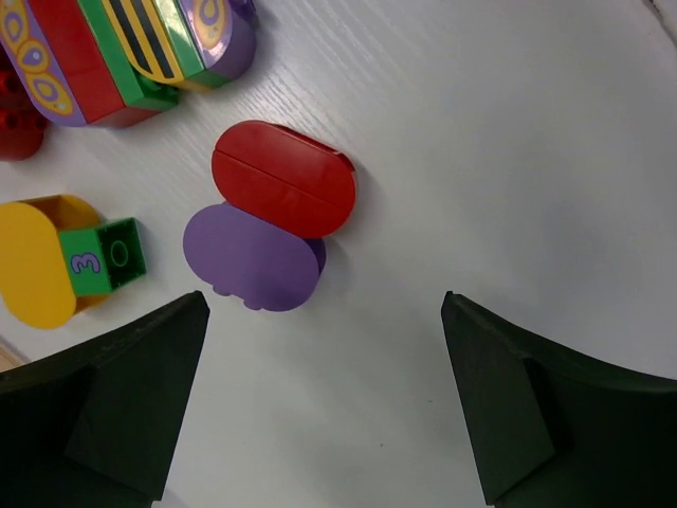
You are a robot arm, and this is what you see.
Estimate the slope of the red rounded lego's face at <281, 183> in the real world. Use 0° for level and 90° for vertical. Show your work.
Normal (right, down, forward): [-0.08, 0.32, -0.94]
Up: [-0.09, 0.25, -0.96]
Result: 4 deg.
